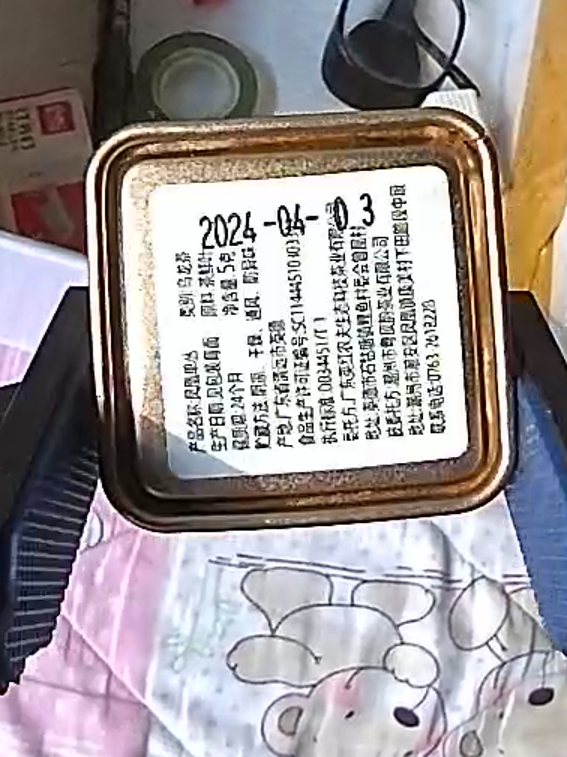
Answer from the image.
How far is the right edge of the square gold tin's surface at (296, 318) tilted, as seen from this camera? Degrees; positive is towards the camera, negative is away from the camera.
-2
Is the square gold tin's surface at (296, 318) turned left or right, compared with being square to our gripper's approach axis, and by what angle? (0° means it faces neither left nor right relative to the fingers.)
Right by 1 deg.
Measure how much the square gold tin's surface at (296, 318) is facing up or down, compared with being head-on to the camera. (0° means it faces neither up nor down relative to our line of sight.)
Down by 2 deg.
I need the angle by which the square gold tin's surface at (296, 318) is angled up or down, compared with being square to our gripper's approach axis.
Up by 28 deg.
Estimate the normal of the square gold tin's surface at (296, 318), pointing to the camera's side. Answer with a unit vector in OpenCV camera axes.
[0.02, 0.11, -0.99]
